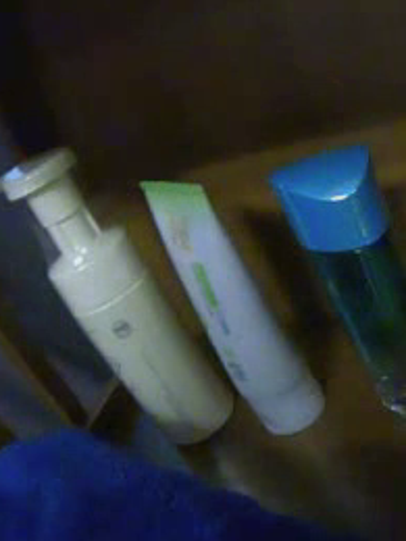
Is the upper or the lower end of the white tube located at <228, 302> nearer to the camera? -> Upper.
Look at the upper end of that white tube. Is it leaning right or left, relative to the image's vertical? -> Left.
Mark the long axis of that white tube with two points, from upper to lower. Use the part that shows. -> <162, 174> and <304, 427>
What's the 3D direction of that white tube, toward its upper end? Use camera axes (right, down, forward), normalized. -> x=-0.44, y=-0.85, z=-0.29
